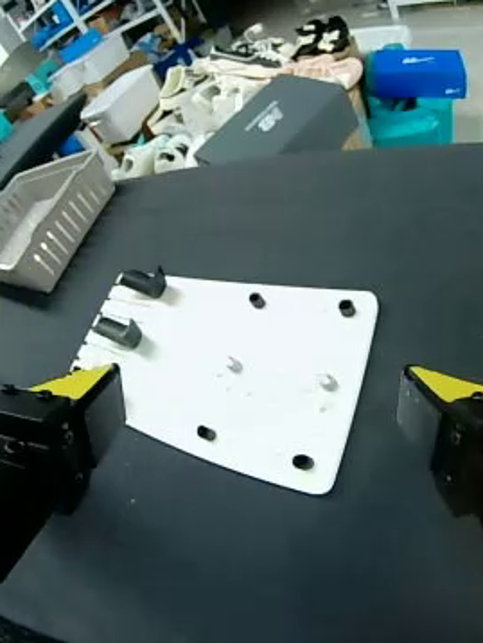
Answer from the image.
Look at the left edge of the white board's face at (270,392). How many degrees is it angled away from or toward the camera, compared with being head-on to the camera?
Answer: Away by 23°.
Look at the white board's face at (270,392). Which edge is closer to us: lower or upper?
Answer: Lower.
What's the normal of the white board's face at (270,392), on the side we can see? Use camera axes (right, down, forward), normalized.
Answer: x=-0.43, y=-0.46, z=-0.78
